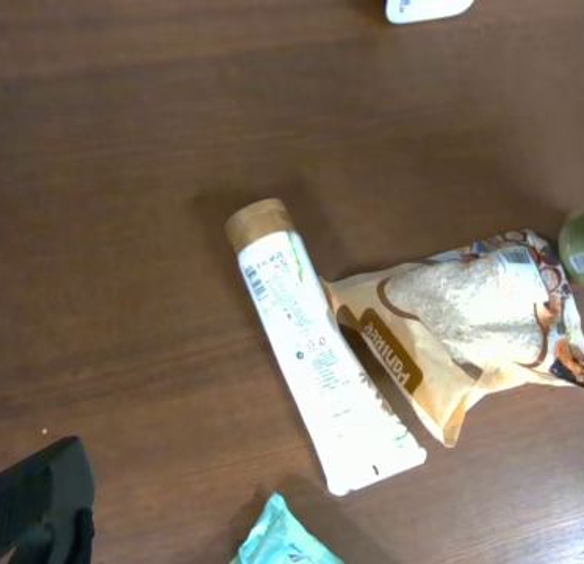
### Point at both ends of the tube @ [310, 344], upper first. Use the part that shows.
[245, 207] and [378, 487]

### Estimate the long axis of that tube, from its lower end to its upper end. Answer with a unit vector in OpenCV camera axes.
x=-0.42, y=-0.89, z=0.19

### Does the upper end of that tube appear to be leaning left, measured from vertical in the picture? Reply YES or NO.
YES

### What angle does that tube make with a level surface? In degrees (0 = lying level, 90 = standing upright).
1°

